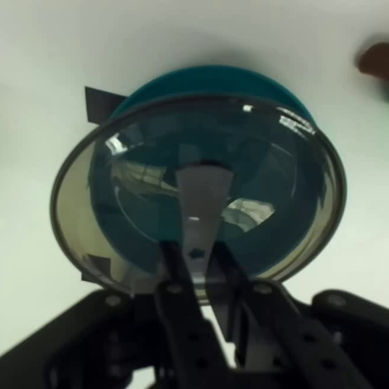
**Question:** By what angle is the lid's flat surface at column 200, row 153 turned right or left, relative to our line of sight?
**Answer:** right by 5 degrees

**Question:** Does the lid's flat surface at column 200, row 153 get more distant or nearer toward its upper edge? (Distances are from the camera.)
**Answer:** nearer

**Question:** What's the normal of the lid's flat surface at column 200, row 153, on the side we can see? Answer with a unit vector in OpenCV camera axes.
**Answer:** [0.06, 0.49, -0.87]

